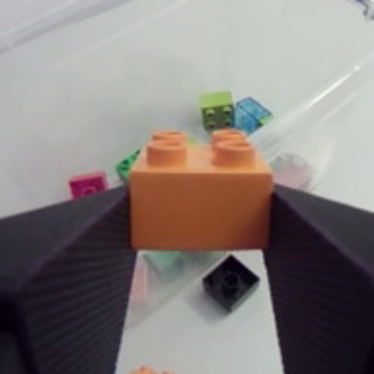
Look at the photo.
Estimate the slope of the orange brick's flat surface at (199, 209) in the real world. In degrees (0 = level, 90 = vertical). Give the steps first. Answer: Normal (right, down, forward): (-0.01, 0.36, -0.93)
Up: (-0.08, -0.54, -0.84)
Result: 54°
